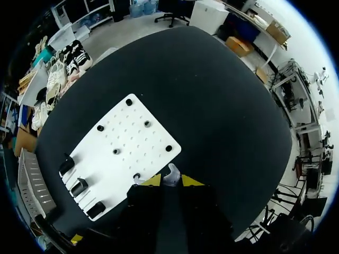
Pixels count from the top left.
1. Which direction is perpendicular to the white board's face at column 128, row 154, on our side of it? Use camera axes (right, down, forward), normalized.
(0.07, -0.20, -0.98)
